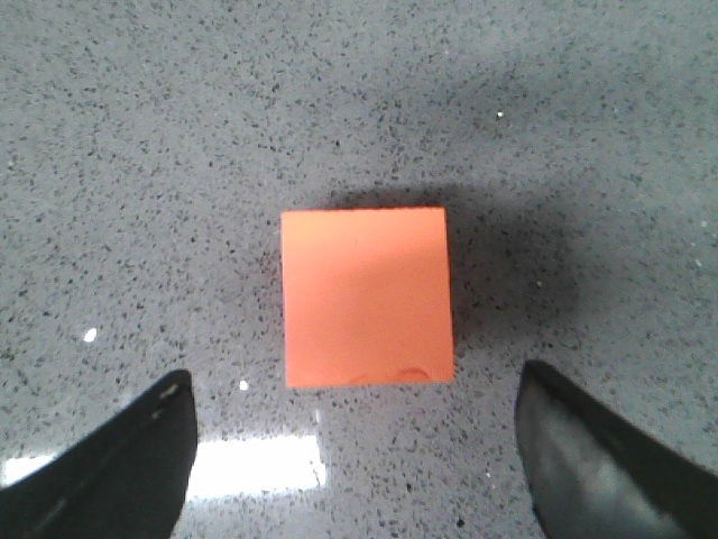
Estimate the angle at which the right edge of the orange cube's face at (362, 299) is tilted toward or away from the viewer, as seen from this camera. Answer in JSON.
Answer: {"direction": "away", "degrees": 3}
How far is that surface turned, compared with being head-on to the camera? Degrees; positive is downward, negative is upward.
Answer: -2
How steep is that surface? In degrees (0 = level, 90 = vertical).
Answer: 0 degrees
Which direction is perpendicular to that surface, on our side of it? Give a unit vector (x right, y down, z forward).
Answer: (0.04, -0.09, -1.00)
